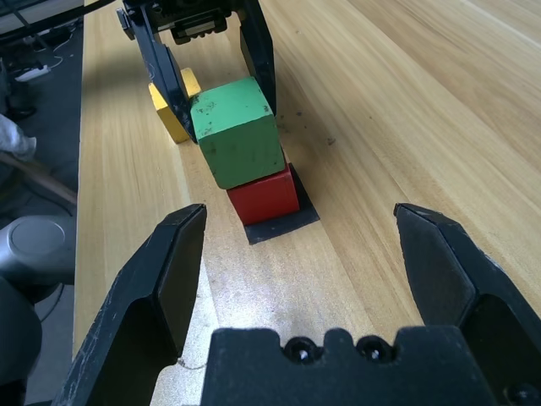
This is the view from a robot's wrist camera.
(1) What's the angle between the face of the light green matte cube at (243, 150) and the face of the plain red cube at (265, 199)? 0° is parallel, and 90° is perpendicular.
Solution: 2°.
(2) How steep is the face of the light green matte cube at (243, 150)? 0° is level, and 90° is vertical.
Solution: 84°.
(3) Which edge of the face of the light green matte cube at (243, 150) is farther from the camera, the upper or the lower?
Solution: The lower edge.
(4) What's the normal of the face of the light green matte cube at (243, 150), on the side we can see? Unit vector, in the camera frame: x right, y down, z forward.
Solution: [0.23, 0.70, -0.67]
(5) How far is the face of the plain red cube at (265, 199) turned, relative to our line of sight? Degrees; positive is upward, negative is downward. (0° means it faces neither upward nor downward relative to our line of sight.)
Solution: -48
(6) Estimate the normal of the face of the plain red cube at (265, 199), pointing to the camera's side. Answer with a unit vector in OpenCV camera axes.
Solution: [0.21, 0.73, -0.65]
